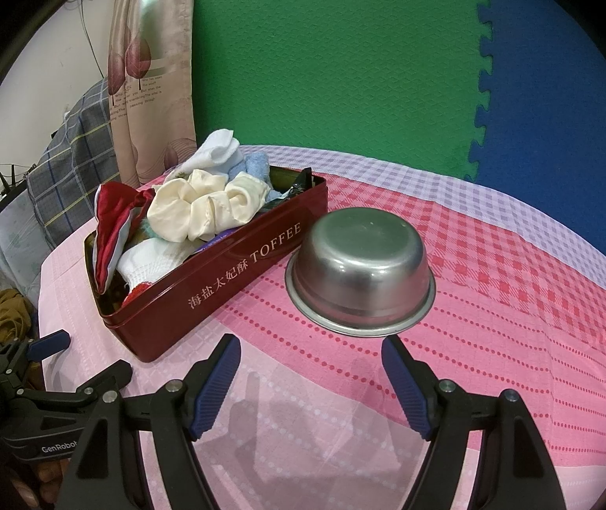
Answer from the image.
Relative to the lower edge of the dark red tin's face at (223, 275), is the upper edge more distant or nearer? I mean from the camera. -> Nearer.
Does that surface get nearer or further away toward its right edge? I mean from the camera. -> Further away.
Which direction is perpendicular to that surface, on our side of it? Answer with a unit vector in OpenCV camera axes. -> (0.77, 0.34, -0.54)
